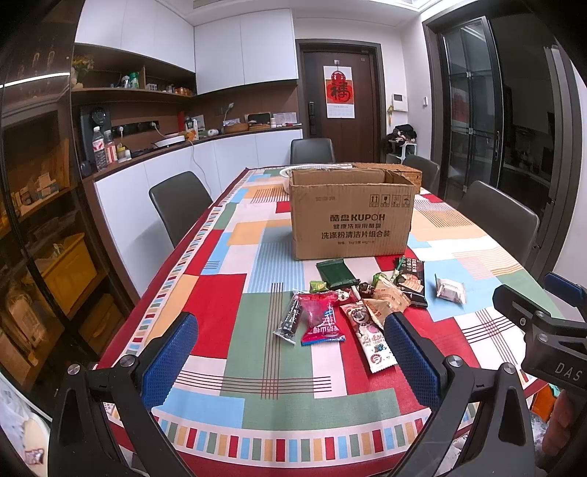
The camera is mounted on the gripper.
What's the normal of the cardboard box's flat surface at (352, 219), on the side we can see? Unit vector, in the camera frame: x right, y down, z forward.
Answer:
(-0.02, 0.49, -0.87)
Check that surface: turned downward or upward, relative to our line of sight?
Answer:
Downward
